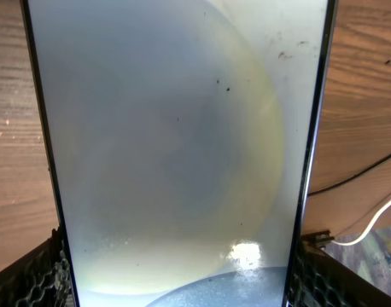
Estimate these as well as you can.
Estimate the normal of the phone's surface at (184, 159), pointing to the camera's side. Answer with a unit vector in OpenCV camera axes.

(0.06, 0.33, -0.94)

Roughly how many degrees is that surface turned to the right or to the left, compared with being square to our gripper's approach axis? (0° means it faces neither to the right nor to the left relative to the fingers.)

1 degree to the right.

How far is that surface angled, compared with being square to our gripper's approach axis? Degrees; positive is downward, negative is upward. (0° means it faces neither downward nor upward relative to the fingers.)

-7

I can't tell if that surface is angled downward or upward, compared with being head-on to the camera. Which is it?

Downward.

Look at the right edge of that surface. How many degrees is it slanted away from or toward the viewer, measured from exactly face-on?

2 degrees away from the viewer.

